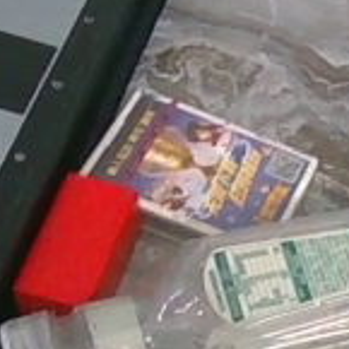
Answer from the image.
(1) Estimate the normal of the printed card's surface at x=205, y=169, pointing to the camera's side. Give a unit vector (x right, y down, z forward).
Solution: (0.00, -0.59, -0.80)
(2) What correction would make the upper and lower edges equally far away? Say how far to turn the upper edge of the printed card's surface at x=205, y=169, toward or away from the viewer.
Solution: turn it toward the viewer by 37 degrees
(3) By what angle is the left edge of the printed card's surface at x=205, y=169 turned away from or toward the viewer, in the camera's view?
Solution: toward the viewer by 2 degrees
